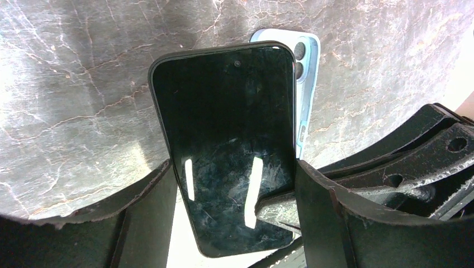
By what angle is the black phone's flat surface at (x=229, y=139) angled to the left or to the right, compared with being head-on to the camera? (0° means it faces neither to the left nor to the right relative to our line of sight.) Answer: 6° right
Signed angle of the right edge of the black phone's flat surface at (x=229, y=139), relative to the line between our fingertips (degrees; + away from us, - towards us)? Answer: 7
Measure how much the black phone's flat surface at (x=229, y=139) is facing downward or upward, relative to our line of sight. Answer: 24° down
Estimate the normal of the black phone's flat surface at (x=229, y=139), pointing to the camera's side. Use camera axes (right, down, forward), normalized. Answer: [0.12, 0.39, -0.91]
